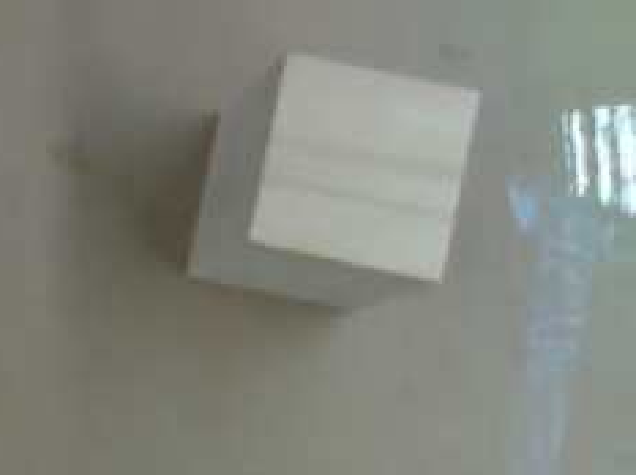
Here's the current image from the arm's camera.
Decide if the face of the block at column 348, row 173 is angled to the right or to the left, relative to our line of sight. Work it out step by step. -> Normal (right, down, forward): (0.38, -0.20, -0.90)
Result: right
